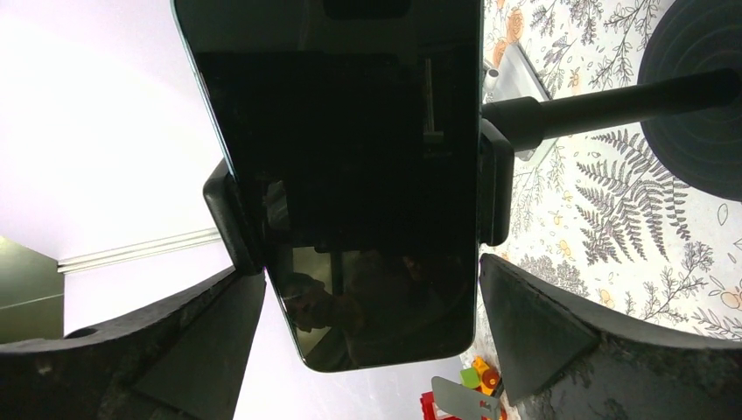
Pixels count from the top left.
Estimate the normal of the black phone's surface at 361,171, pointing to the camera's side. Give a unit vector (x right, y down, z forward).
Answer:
[0.04, 0.53, -0.84]
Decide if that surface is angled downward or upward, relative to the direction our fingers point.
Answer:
upward
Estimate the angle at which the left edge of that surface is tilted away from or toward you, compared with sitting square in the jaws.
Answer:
toward me by 3°
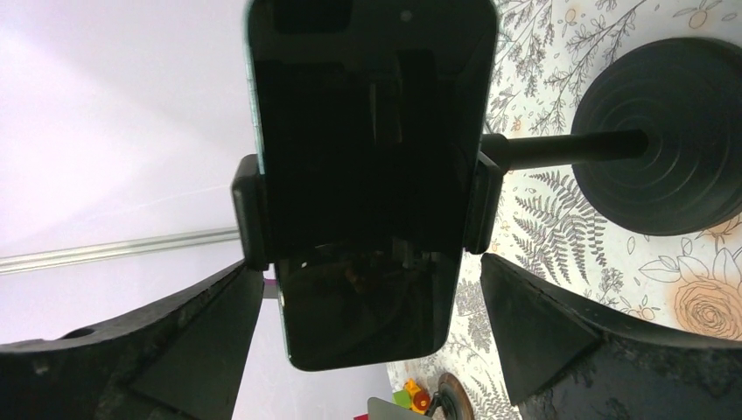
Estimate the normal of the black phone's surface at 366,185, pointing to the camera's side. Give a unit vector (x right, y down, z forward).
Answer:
[0.15, 0.48, -0.86]
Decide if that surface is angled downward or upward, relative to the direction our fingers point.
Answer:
upward
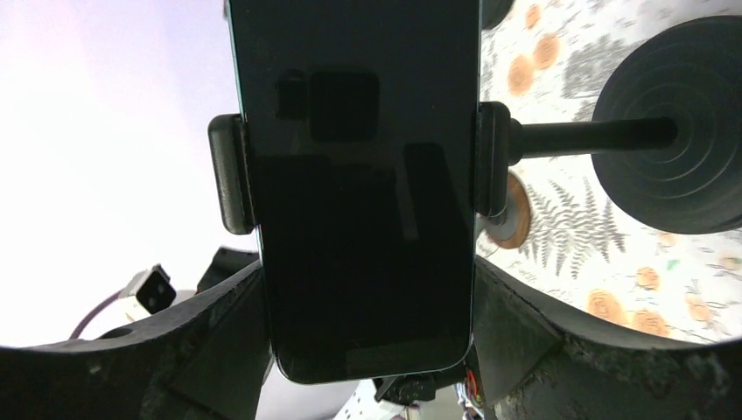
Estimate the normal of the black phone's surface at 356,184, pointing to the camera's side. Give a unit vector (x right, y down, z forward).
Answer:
[0.10, 0.28, -0.95]
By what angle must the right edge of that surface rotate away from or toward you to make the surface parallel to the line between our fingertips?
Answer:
turn it toward me by 7°
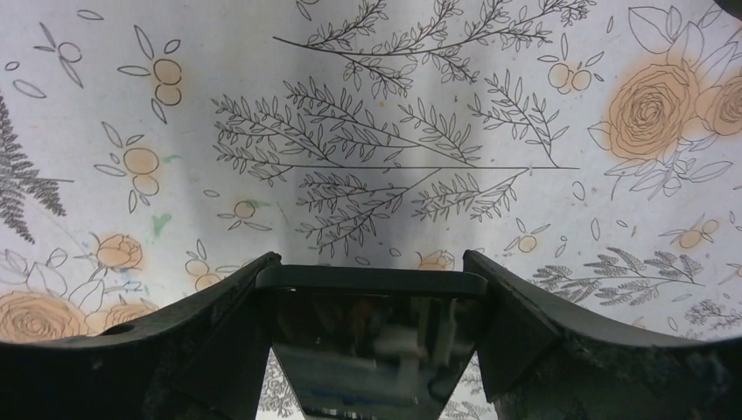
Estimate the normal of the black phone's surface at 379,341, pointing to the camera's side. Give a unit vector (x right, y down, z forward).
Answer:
[-0.05, 0.64, -0.77]
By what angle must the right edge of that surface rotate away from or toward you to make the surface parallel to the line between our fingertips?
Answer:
turn it away from me by 2°
